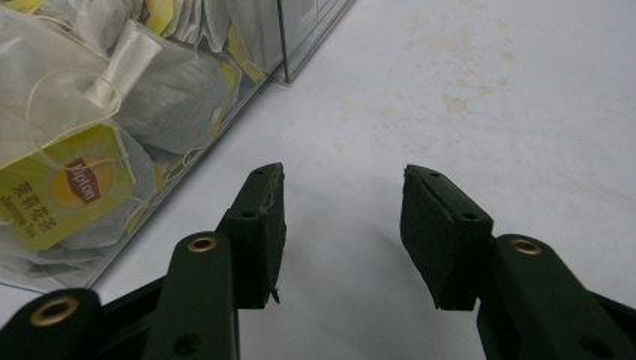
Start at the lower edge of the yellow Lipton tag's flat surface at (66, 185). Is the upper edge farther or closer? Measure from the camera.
closer

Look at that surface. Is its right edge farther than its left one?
yep

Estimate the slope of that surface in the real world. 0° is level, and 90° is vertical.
86 degrees

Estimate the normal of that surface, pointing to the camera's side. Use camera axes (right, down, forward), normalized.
x=0.86, y=0.39, z=-0.34

